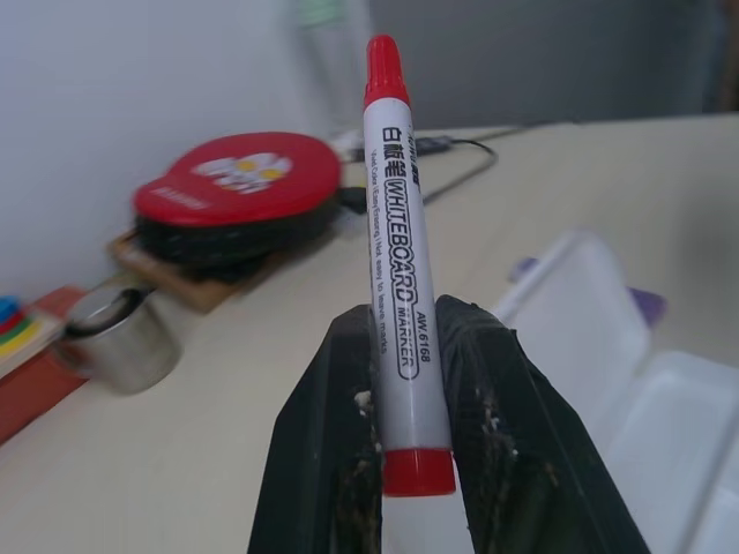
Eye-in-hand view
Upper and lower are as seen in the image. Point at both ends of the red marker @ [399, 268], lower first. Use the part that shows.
[417, 496] and [380, 36]
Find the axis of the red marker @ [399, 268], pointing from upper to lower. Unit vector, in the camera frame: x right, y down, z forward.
[0.03, 0.85, -0.52]
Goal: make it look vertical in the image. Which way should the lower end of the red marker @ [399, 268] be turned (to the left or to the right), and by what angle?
turn it 5° to the left
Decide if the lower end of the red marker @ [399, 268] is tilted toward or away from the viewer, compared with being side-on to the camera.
toward the viewer
